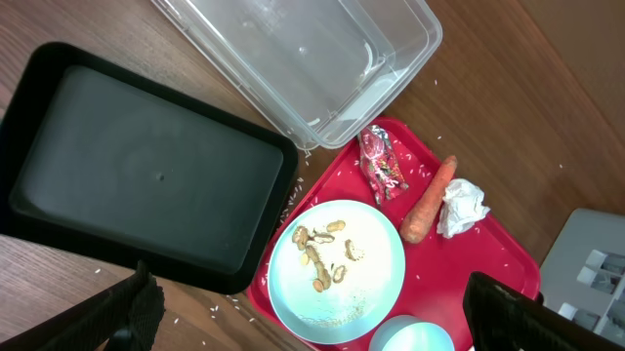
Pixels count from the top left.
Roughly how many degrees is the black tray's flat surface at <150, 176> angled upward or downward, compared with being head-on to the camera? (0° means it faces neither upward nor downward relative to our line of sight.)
3 degrees down
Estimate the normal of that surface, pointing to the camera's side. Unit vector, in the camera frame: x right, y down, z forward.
x=0.27, y=0.04, z=-0.96
